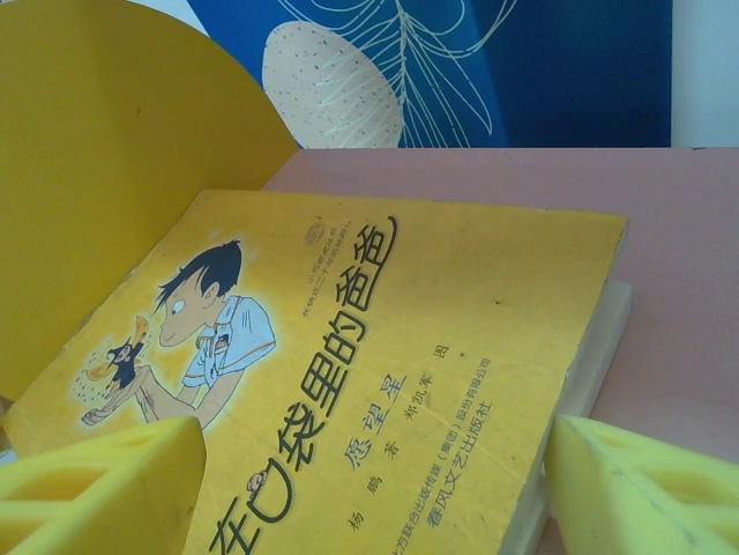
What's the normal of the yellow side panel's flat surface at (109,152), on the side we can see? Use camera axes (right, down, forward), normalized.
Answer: [0.73, 0.17, -0.66]
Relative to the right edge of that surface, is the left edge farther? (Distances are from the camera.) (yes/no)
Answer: no
